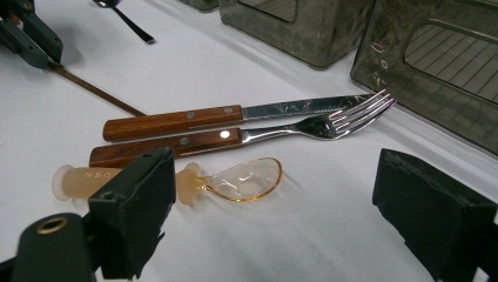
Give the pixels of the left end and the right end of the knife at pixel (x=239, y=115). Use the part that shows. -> (x=102, y=132) and (x=373, y=99)
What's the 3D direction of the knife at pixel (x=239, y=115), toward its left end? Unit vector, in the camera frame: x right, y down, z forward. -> (-0.98, 0.13, -0.11)
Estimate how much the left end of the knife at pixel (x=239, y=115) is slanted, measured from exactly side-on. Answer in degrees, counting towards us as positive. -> 6
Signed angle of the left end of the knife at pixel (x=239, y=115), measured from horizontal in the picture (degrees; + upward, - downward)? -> -7
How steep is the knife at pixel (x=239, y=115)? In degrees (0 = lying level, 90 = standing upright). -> 3°.
